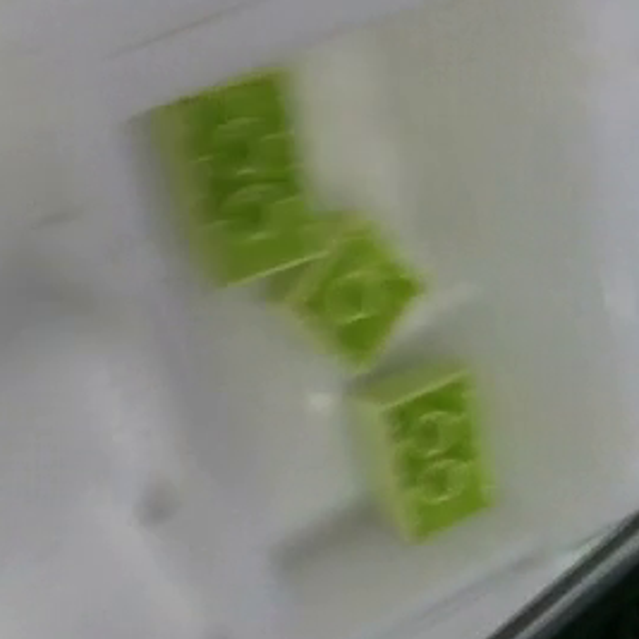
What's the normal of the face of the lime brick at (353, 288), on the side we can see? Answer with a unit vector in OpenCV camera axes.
(0.25, 0.43, -0.87)
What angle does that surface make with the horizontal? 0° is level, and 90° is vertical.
21 deg.
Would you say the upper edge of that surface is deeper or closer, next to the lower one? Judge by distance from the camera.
Closer.
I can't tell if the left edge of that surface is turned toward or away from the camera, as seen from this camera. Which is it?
Toward.
